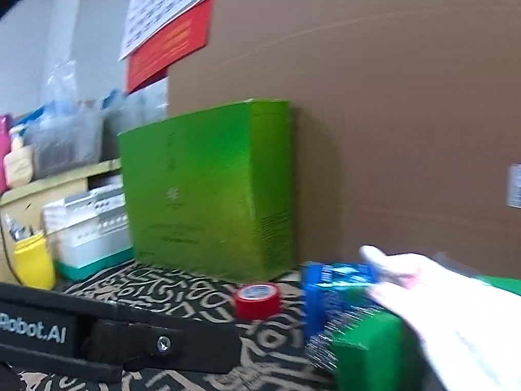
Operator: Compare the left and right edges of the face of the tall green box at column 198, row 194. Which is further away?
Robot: Left
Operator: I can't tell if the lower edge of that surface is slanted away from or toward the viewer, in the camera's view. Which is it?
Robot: Away
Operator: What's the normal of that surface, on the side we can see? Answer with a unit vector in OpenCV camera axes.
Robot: (-0.63, 0.19, -0.75)
